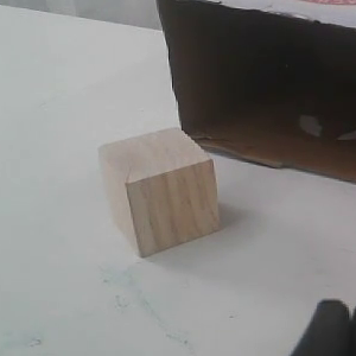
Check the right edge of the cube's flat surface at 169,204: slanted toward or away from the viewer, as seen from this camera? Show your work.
Normal (right, down, forward): [0.40, 0.45, -0.80]
Result: Away.
